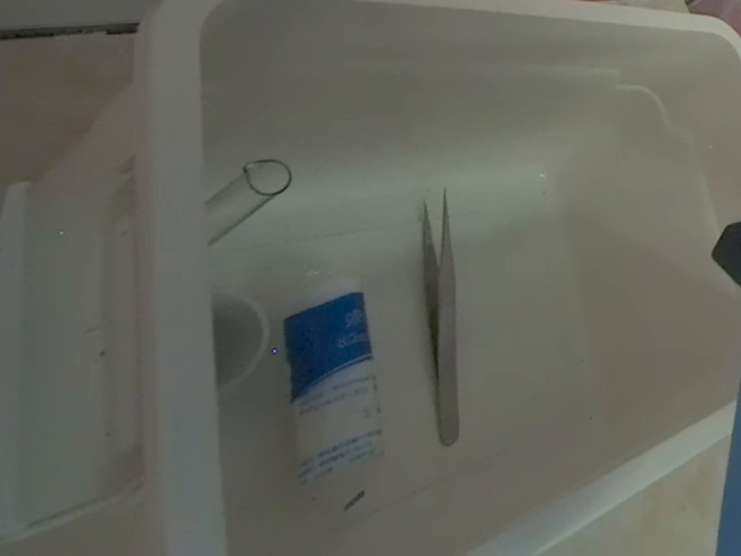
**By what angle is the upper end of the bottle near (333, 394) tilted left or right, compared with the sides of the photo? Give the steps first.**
Ends: upper (320, 284); lower (348, 511)
Result: 7 degrees left.

